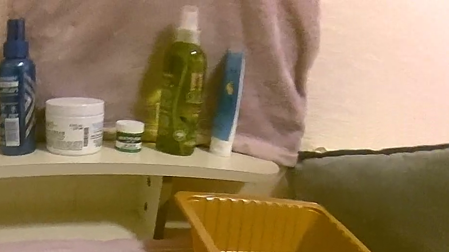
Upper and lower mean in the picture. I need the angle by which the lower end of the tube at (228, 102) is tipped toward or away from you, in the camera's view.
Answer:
0°.
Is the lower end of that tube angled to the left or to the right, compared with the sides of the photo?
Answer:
Left.
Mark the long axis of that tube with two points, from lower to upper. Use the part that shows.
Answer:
(218, 155) and (235, 50)
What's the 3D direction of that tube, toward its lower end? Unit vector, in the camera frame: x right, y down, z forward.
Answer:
x=-0.20, y=0.98, z=0.07
